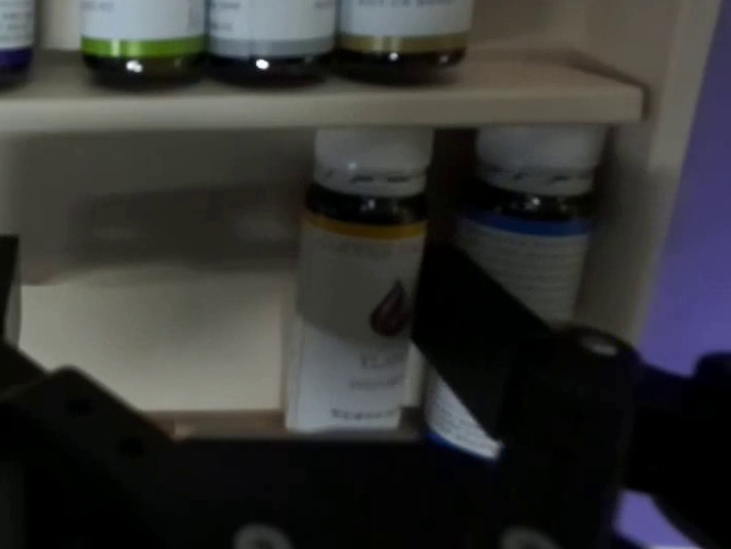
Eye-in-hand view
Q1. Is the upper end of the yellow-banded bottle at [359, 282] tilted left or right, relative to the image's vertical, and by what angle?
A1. 8° right.

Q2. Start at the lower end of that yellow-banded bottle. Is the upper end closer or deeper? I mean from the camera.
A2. Closer.

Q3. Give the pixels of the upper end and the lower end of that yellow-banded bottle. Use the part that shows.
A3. [381, 125] and [336, 443]

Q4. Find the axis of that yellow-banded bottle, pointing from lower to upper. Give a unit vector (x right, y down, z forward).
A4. (0.15, -0.94, -0.32)

